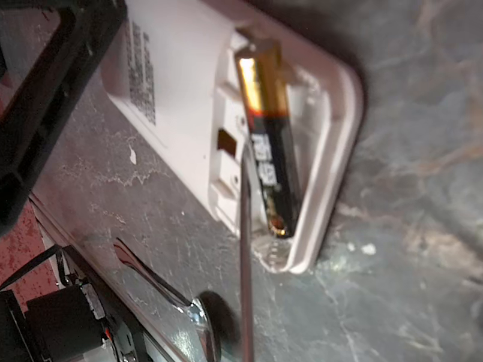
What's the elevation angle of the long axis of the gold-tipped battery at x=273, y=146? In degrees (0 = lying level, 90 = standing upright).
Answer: 7°.
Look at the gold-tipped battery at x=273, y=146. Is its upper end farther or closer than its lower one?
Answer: Closer.
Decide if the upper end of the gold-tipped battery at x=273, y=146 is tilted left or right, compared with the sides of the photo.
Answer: Left.
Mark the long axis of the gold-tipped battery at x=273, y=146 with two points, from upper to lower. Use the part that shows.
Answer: x=256, y=39 and x=287, y=237
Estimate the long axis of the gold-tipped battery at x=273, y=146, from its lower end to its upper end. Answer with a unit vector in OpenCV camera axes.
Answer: x=-0.22, y=-0.94, z=-0.25
